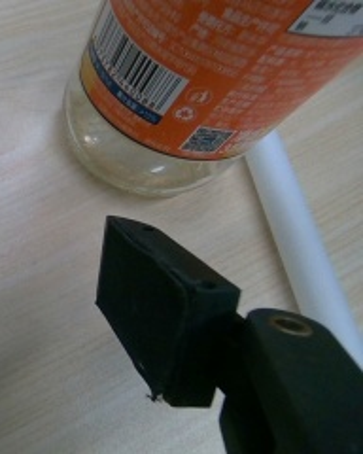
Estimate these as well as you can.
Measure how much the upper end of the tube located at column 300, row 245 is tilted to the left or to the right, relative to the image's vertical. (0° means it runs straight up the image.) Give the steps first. Ends: upper column 257, row 137; lower column 351, row 368
Result: left by 22°
